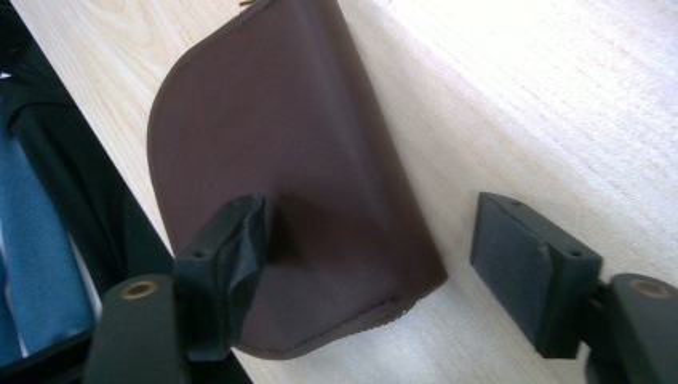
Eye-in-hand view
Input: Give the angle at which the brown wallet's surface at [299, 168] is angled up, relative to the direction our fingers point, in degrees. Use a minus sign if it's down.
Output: 13
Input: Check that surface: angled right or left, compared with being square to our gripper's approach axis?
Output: Left.
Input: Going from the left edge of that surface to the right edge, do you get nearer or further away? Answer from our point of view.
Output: Nearer.
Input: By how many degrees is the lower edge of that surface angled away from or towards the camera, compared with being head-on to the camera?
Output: 1 deg away from the camera.
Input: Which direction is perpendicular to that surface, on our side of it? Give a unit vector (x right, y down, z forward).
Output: [-0.45, 0.08, -0.89]
